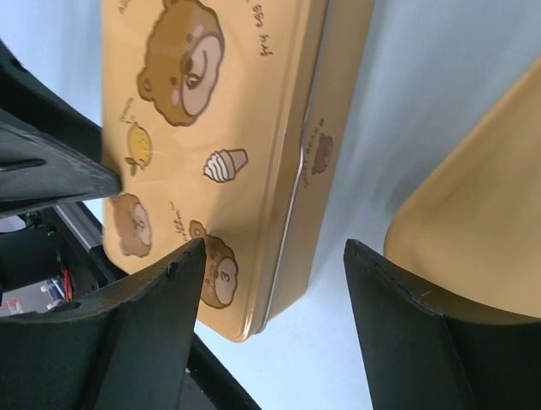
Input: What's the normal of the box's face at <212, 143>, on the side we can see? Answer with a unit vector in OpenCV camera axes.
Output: [-0.54, 0.19, -0.82]
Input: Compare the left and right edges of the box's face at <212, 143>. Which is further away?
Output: Left
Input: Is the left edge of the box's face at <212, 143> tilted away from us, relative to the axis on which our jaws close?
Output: Yes
